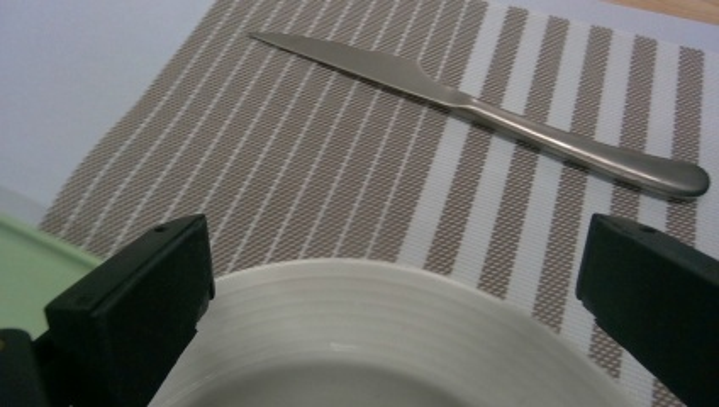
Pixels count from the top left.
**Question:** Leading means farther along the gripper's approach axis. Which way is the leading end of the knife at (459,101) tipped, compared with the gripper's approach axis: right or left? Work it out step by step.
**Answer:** Ends: left (253,23); right (702,196)
Axis, right to left (right, down, forward): [-0.87, -0.43, 0.25]
Fingers: [-0.01, -0.31, 0.95]
Result: Left

